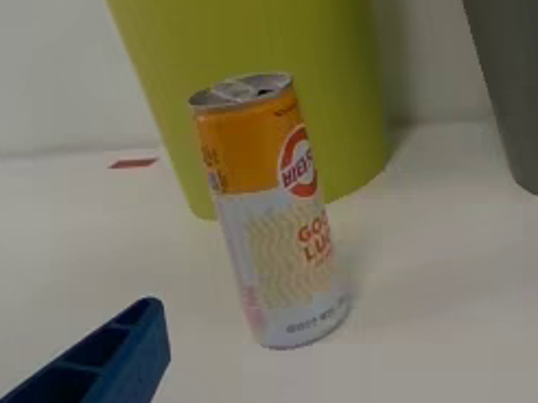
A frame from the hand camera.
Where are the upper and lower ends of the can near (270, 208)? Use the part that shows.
(239, 76) and (303, 344)

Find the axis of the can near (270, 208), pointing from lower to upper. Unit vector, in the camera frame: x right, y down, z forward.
x=-0.23, y=-0.92, z=-0.33

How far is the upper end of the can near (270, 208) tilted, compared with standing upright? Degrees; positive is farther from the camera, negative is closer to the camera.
2

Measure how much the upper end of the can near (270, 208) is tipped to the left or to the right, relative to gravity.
1° to the right

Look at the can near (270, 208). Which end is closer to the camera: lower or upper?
the upper end

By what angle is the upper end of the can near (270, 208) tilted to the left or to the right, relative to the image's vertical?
13° to the left

